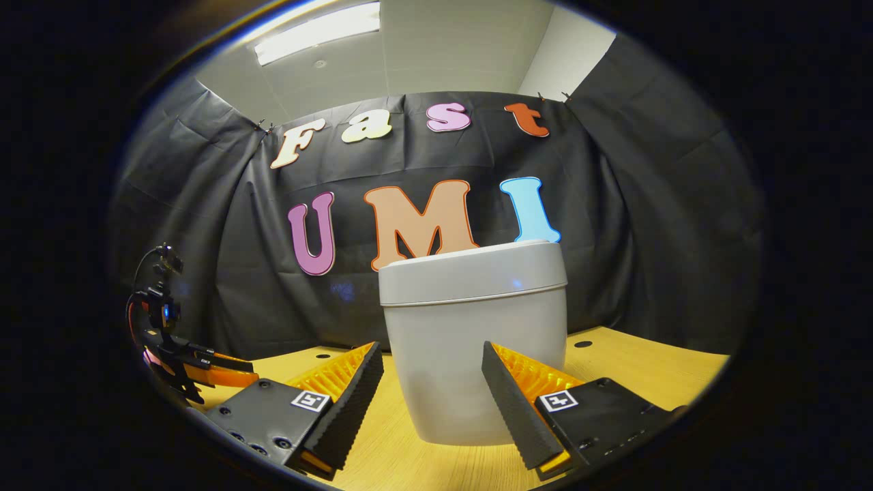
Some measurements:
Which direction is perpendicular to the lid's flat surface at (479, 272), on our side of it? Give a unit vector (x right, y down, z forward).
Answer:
(-0.23, -0.14, -0.96)
